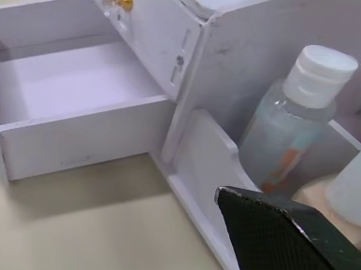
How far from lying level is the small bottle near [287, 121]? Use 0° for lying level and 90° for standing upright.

84°.

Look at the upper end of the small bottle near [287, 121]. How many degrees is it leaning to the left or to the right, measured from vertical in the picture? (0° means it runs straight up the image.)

To the right by 32°.

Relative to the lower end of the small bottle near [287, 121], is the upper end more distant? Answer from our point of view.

No.

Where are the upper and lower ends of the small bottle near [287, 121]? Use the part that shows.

[332, 49] and [248, 183]

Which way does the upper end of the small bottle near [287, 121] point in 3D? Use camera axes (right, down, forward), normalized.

(0.28, -0.77, -0.58)

